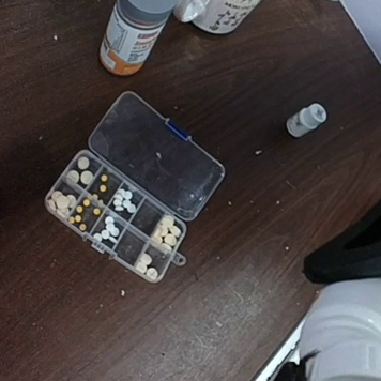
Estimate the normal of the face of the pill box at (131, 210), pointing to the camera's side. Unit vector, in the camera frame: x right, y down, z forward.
x=0.31, y=-0.26, z=-0.92
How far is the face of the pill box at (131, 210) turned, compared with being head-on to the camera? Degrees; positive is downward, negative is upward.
-12
